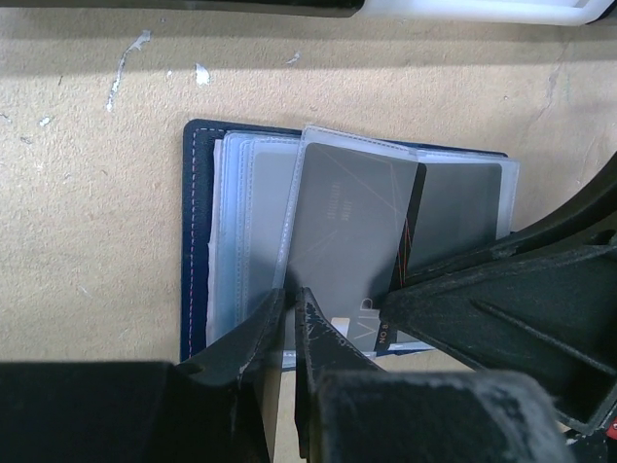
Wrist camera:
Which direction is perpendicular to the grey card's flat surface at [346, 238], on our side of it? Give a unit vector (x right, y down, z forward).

(0.32, 0.18, -0.93)

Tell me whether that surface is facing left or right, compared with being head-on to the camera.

right

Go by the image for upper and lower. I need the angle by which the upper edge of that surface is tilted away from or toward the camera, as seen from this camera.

toward the camera by 12 degrees

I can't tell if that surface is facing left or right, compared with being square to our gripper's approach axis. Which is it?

right

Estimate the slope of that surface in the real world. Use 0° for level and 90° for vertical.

4 degrees

